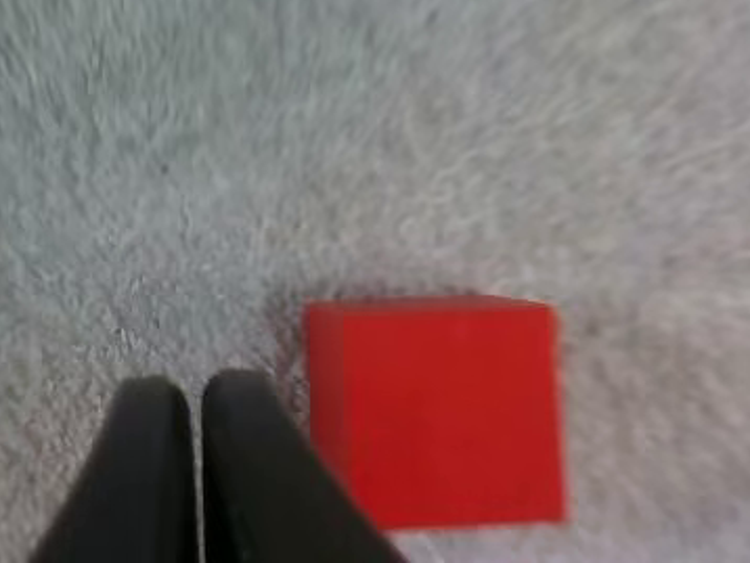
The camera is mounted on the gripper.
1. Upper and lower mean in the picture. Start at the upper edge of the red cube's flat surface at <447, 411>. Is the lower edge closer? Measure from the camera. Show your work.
Normal (right, down, forward): x=0.21, y=0.07, z=-0.98
Result: no
